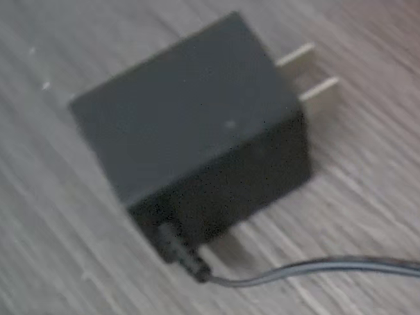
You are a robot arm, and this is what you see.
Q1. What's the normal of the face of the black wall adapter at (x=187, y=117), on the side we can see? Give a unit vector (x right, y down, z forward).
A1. (-0.27, -0.63, -0.72)

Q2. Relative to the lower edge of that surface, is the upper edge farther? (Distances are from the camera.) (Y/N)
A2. Y

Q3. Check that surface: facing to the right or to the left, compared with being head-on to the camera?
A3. left

